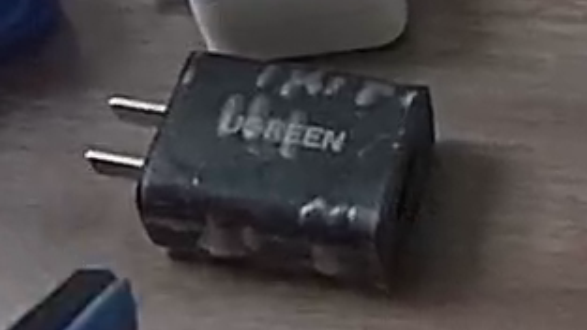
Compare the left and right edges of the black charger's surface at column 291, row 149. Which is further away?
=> The left edge.
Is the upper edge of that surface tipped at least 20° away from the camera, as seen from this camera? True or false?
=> True.
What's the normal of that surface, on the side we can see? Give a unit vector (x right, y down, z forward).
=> x=-0.16, y=-0.54, z=-0.83
